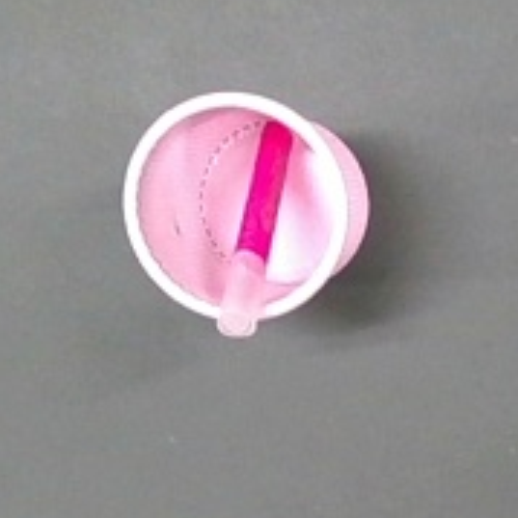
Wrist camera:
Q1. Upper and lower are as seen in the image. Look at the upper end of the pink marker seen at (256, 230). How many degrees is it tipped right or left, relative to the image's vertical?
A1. 13 degrees right

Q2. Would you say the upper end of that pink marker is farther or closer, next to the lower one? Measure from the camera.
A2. farther

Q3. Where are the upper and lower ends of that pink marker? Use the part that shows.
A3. (281, 121) and (232, 337)

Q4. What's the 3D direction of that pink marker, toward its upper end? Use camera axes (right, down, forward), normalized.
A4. (0.16, -0.70, 0.70)

